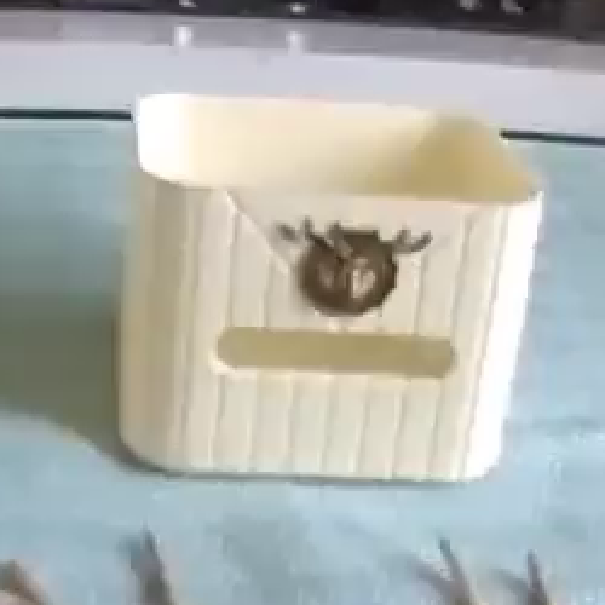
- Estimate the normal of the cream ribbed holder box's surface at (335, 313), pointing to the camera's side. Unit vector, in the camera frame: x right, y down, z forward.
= x=0.12, y=0.42, z=-0.90
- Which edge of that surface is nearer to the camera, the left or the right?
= left
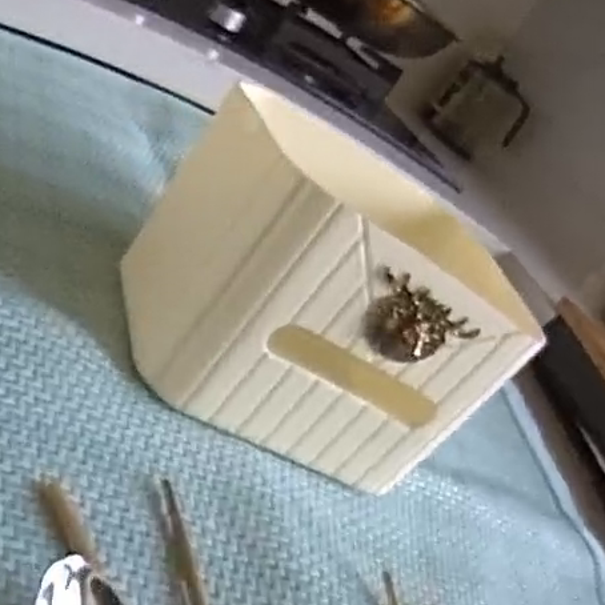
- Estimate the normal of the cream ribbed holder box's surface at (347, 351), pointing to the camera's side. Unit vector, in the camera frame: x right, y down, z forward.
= x=0.20, y=0.57, z=-0.80
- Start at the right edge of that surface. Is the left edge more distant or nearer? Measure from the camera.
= nearer
